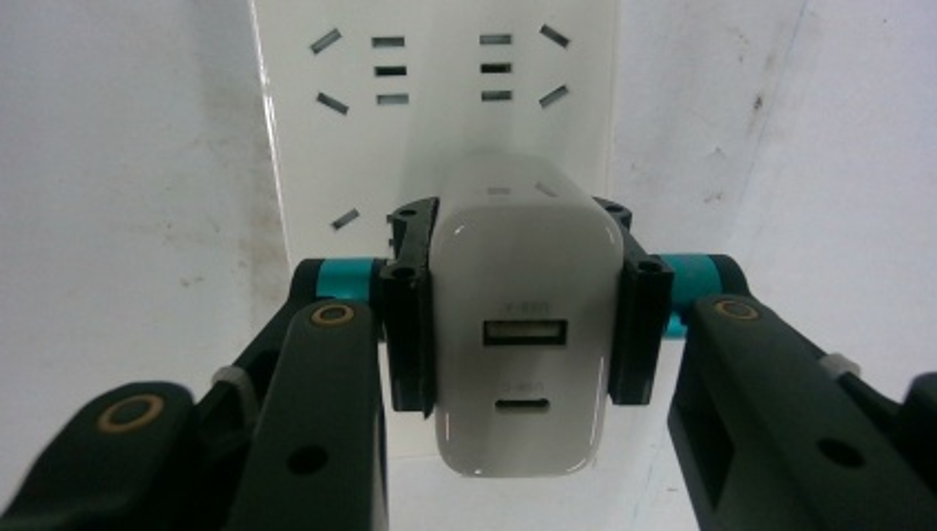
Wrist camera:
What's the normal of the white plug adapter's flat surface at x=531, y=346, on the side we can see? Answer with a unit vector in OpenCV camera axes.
x=0.03, y=0.26, z=-0.97
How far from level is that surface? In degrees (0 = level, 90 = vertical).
5 degrees
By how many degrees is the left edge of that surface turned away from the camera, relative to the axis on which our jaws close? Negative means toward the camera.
-1
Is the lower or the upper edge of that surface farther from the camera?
Lower
